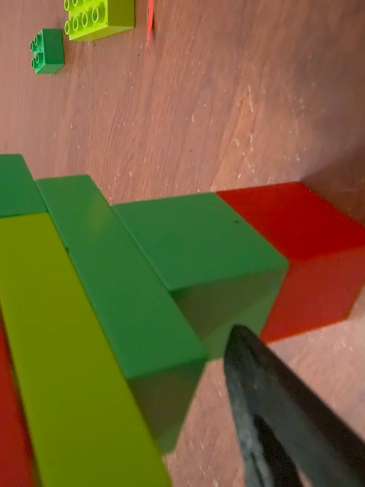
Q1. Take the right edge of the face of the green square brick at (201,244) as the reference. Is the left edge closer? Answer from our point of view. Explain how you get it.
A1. Normal (right, down, forward): x=0.26, y=-0.76, z=-0.60
Result: yep

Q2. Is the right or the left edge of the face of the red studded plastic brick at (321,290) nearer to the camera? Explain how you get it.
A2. Normal (right, down, forward): x=0.53, y=0.61, z=-0.59
Result: the left edge

